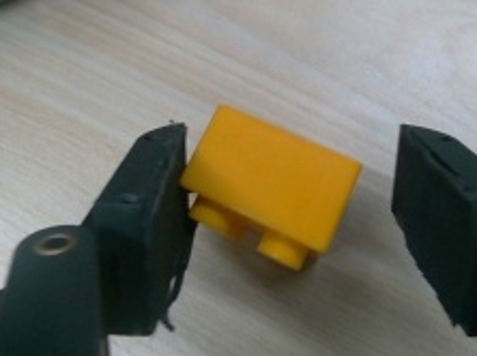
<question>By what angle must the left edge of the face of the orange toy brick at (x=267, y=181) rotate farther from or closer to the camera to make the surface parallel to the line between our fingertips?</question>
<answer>Turn it 4° closer to the camera.</answer>
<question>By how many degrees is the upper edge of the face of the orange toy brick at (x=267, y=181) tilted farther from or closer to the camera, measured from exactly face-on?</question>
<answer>13° farther.</answer>
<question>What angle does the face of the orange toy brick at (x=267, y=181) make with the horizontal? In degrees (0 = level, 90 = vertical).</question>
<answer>2°.</answer>
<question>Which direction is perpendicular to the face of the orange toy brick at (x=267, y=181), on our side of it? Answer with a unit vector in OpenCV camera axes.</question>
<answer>[-0.09, -0.24, -0.97]</answer>
